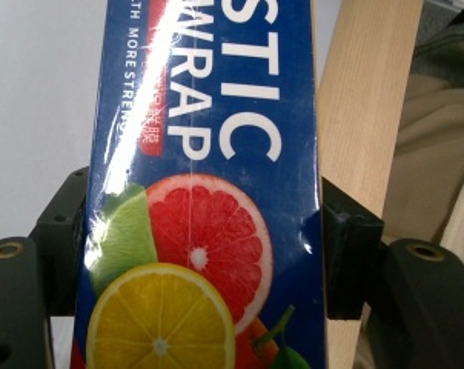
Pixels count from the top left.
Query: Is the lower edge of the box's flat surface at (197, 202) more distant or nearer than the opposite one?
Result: nearer
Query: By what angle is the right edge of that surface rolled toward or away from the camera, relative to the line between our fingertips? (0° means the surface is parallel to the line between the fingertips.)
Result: 0°
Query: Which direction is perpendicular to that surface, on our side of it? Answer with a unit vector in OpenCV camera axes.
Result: (0.22, -0.23, -0.95)
